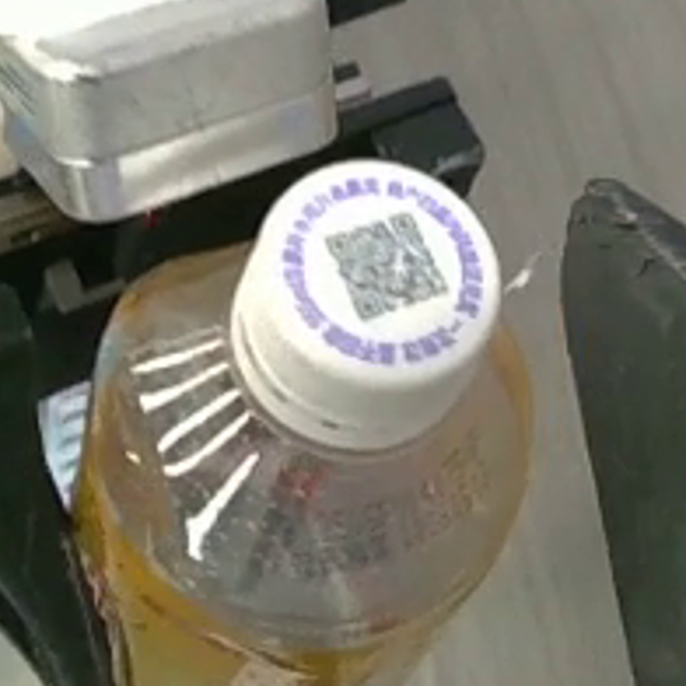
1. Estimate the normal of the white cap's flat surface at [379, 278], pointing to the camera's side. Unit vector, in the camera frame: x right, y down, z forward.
(0.08, -0.38, -0.92)
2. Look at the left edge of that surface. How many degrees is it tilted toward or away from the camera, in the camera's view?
Toward the camera by 7°
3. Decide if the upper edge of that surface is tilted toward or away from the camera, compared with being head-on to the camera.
Away from the camera
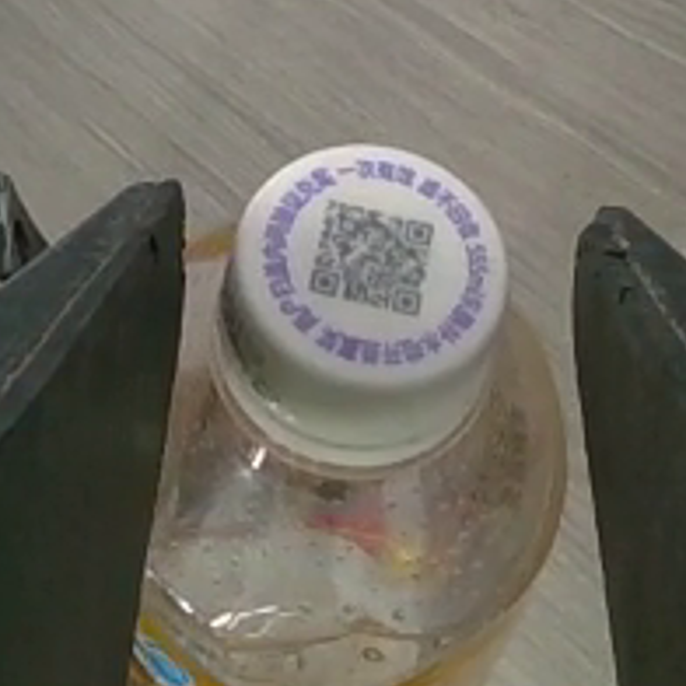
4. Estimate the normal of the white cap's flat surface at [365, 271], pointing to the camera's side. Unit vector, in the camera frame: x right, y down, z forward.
(0.11, -0.36, -0.93)
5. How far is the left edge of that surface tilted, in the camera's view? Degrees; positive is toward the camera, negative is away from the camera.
8
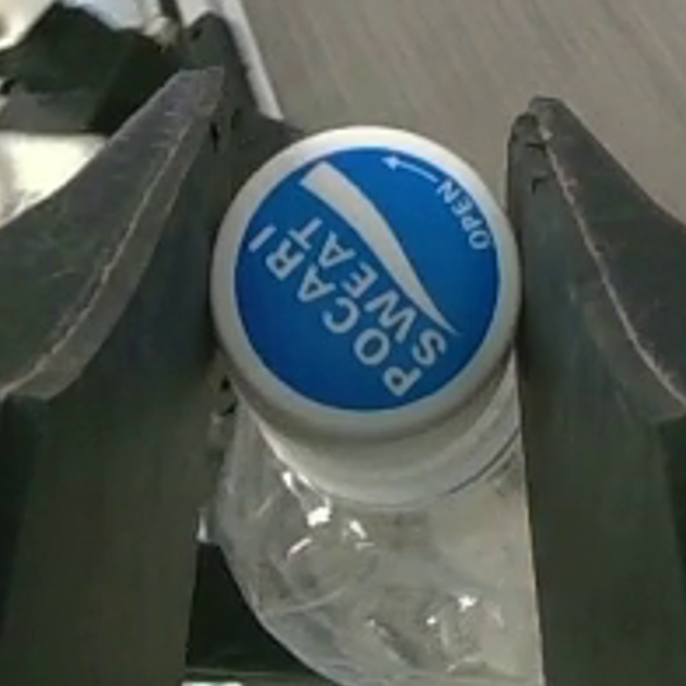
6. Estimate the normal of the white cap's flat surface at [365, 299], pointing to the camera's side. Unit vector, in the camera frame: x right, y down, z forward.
(-0.10, -0.16, -0.98)
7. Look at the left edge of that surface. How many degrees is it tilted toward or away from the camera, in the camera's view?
Away from the camera by 5°
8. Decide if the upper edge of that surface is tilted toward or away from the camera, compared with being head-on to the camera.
Away from the camera
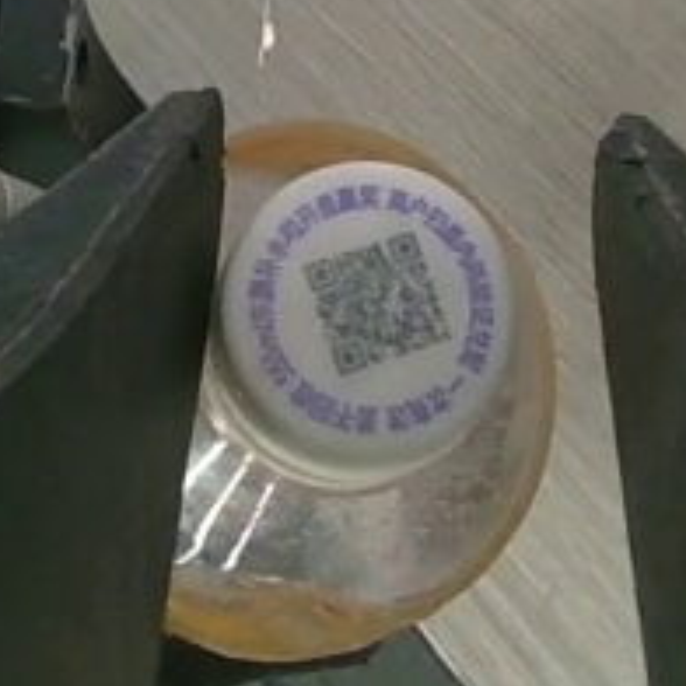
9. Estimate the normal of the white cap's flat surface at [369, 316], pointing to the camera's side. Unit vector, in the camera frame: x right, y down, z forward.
(0.08, -0.09, -0.99)
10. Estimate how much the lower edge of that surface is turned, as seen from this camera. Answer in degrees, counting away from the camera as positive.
-6
